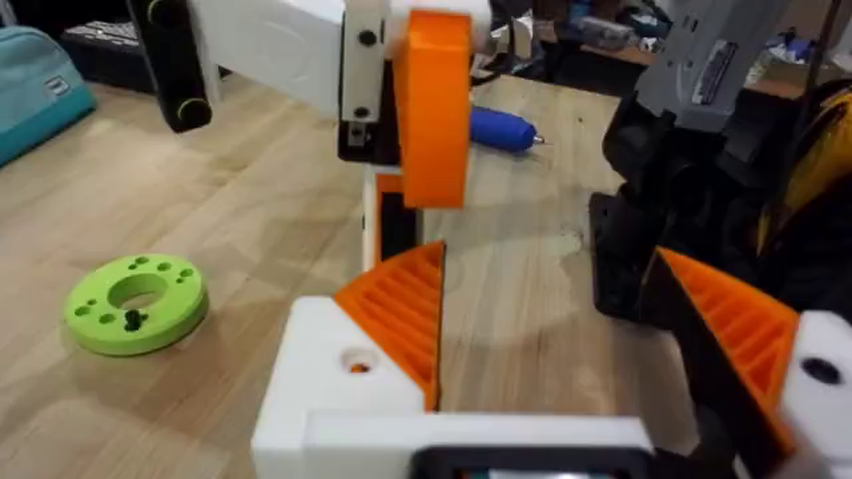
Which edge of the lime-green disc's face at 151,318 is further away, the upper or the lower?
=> the upper edge
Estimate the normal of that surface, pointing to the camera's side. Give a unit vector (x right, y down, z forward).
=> (0.13, -0.78, -0.61)
